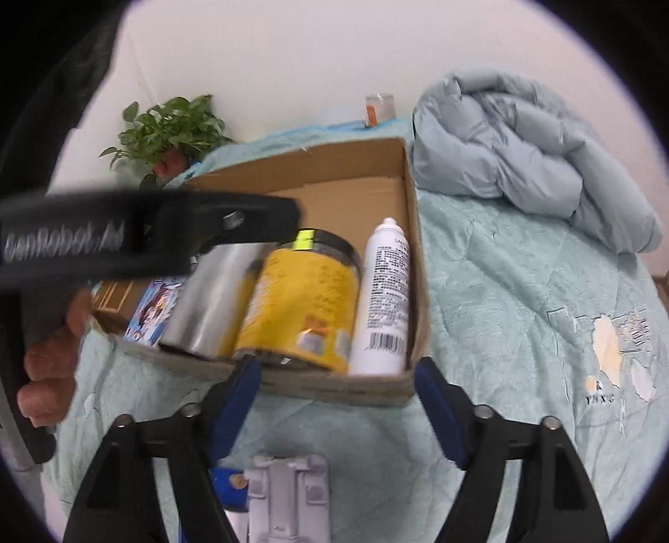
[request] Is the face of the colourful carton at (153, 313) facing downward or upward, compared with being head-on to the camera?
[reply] Up.
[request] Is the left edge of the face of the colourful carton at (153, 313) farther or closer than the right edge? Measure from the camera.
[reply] Farther.
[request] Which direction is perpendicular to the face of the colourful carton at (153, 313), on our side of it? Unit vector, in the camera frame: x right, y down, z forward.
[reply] x=-0.21, y=-0.65, z=-0.73
